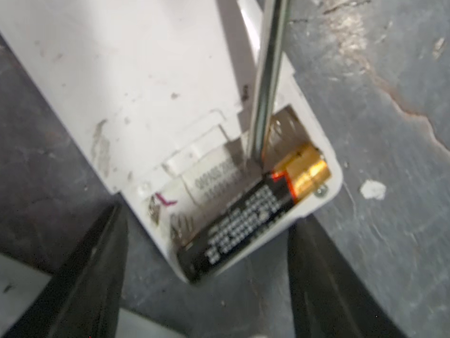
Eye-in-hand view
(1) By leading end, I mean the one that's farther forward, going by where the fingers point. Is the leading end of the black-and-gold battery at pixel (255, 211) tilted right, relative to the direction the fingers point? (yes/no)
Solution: Yes.
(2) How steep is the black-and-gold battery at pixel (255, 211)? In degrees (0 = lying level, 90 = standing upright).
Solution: 2 deg.
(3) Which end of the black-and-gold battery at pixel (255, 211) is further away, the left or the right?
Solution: Left.
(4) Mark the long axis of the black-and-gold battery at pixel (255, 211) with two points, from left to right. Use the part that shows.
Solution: (183, 273) and (321, 154)
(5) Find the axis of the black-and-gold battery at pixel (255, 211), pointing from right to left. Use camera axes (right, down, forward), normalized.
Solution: x=-0.79, y=0.60, z=0.16
